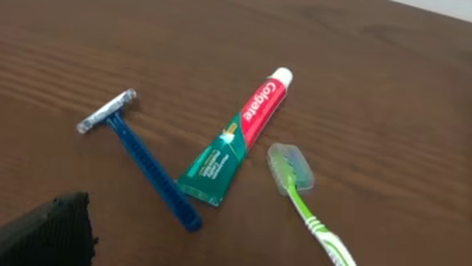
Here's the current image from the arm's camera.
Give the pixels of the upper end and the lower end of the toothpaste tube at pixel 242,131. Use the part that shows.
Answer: 288,70 and 193,198
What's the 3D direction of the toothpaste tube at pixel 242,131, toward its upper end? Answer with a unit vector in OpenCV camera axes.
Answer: (0.49, -0.64, 0.59)
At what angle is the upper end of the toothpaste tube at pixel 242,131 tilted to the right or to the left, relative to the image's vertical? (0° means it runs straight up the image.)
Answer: Right by 37°
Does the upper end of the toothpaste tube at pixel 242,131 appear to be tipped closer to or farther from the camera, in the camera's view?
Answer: Farther
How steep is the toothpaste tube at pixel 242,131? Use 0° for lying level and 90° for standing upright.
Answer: 7°
